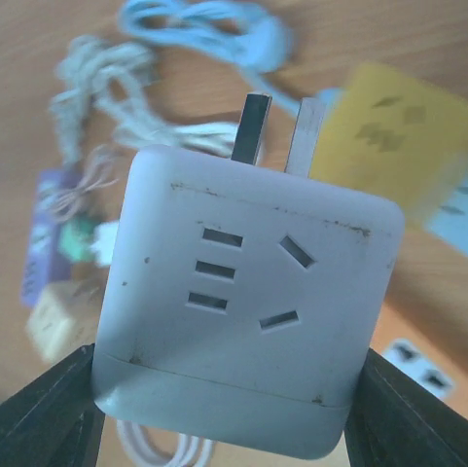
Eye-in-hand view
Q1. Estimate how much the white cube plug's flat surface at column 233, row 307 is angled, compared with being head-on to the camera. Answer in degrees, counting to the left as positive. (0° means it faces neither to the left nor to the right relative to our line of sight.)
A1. -1

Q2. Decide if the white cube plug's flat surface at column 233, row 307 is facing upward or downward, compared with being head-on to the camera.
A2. Downward

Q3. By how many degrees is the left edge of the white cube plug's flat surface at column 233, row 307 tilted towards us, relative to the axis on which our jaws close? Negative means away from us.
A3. 0

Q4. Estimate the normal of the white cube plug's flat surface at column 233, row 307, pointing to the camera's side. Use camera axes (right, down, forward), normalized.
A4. x=0.02, y=0.10, z=-0.99

